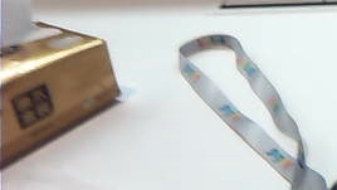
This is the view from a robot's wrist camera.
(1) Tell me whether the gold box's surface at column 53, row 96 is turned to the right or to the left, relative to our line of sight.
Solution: right
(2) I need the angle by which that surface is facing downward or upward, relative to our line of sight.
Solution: down by 12°
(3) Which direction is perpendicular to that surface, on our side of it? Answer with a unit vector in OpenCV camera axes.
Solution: [0.61, 0.18, -0.77]
